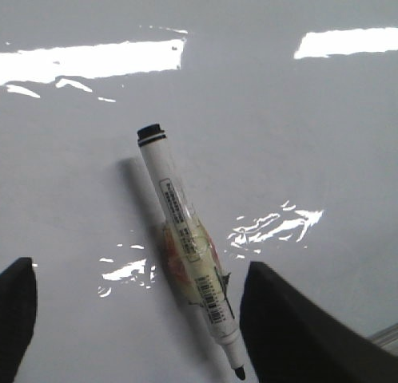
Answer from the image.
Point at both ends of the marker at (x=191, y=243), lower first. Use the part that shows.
(x=243, y=379) and (x=146, y=127)
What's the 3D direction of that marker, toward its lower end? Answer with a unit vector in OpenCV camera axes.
[0.36, 0.93, 0.00]
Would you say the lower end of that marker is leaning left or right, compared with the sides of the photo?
Right
